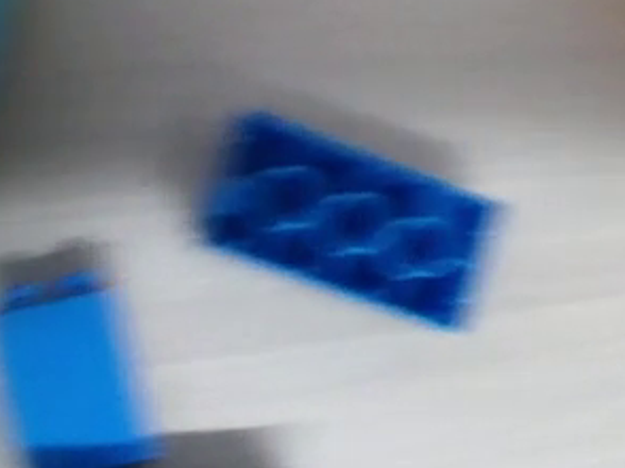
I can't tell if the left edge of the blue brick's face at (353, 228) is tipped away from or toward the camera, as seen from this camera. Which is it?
toward the camera
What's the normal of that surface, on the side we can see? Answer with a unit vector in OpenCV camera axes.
[0.13, 0.04, -0.99]
